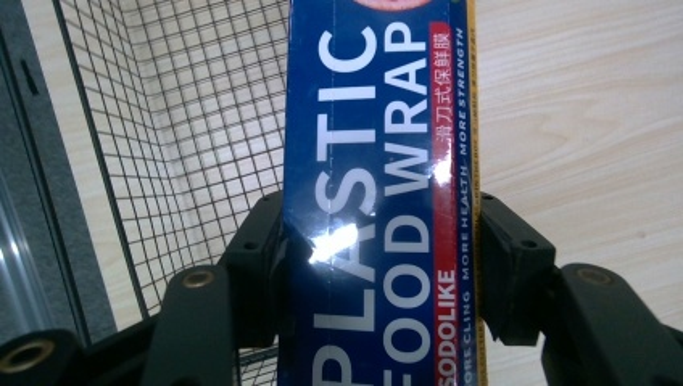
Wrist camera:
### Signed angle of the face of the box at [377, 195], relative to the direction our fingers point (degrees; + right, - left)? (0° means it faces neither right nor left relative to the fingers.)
-9

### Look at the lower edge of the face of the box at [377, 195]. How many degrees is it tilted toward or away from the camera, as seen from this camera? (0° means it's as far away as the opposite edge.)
5° toward the camera

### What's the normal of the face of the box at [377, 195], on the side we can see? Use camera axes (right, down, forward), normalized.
x=-0.14, y=-0.09, z=-0.99

